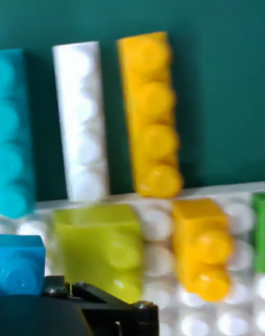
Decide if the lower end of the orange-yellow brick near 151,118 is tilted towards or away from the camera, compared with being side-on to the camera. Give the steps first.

Ends: lower 159,198; upper 143,34
Axis, upper to lower (right, down, forward): (0.11, 0.95, 0.29)
Result: Away

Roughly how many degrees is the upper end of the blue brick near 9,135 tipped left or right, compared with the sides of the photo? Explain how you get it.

Ends: upper 3,50; lower 15,218
Result: Left by 4 degrees

